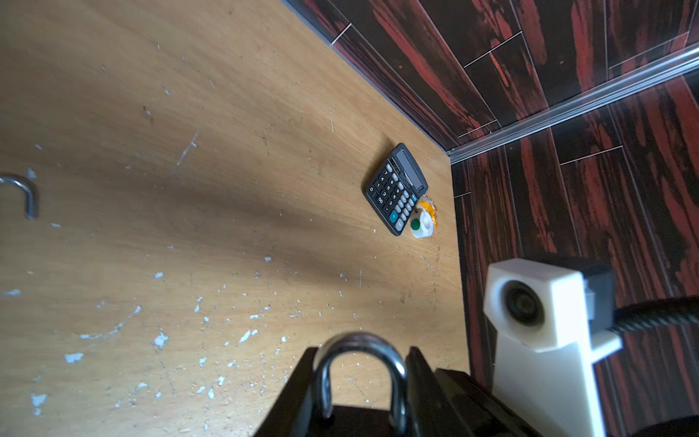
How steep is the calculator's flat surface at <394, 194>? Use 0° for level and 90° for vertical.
9°
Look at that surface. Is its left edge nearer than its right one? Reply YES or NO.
YES
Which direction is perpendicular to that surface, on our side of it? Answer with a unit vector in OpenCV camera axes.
x=0.60, y=-0.11, z=-0.79
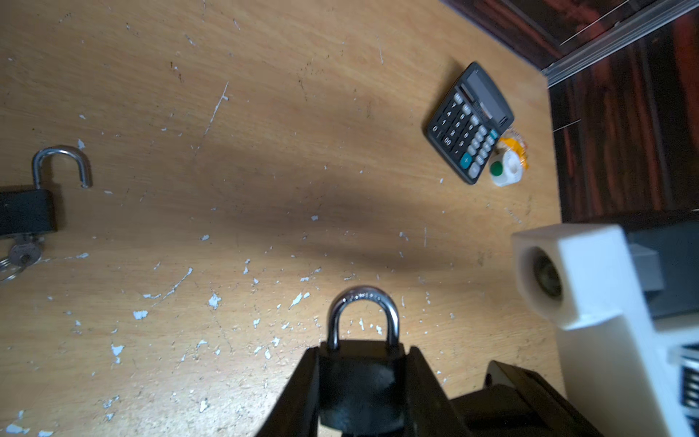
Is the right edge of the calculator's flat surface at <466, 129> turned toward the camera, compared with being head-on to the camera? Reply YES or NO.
NO
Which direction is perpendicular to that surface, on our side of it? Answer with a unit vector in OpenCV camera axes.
x=0.34, y=-0.03, z=-0.94
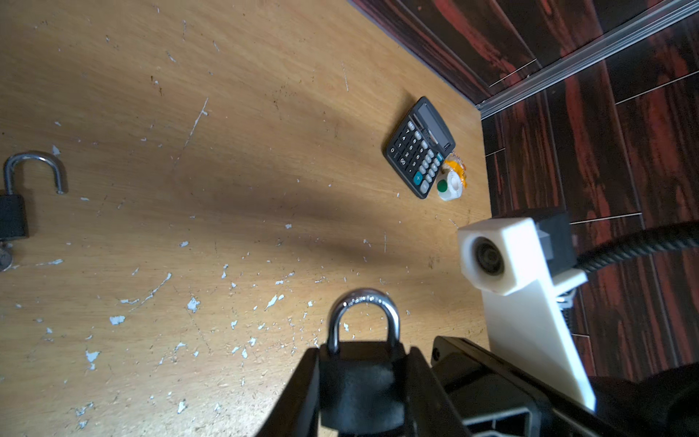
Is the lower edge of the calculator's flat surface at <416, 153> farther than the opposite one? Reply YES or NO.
NO
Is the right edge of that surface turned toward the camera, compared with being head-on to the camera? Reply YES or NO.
NO
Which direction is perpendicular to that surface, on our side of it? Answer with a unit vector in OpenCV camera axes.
x=0.50, y=-0.08, z=-0.87
